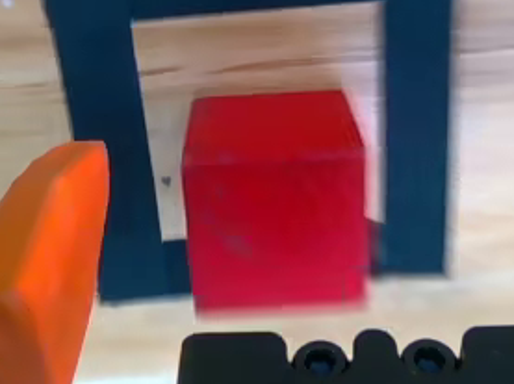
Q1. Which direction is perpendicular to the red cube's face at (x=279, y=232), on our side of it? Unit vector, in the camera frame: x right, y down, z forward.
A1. x=0.01, y=0.46, z=-0.89

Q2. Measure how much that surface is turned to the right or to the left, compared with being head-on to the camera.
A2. 2° right

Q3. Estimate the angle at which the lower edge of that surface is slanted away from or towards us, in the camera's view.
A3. 30° away

